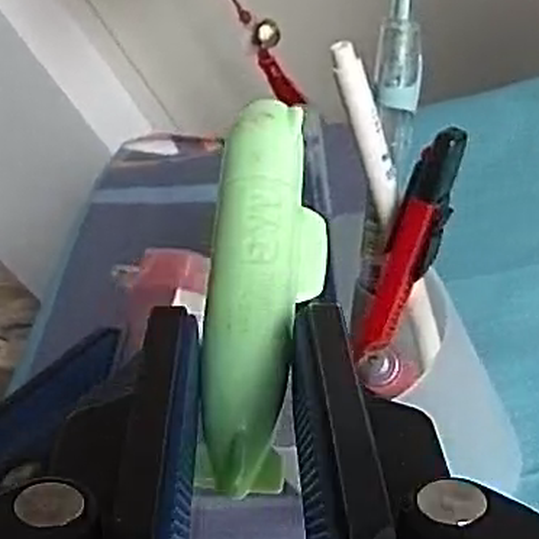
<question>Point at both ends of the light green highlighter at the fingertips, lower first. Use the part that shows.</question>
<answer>233,496 and 277,101</answer>
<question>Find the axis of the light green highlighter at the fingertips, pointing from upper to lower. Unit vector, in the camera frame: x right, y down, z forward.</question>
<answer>[-0.10, 0.96, -0.28]</answer>
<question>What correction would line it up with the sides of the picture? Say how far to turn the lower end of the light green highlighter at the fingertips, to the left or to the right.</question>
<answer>Turn it 6° right.</answer>
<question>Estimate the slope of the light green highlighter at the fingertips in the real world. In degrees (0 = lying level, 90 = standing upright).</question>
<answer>18°.</answer>
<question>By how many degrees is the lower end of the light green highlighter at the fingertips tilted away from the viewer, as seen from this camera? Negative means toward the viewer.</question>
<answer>-15</answer>
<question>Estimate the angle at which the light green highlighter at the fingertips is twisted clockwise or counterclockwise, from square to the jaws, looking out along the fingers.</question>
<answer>8° CW.</answer>
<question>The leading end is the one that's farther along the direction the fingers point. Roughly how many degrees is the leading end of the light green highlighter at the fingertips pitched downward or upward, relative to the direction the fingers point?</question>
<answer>48° up.</answer>
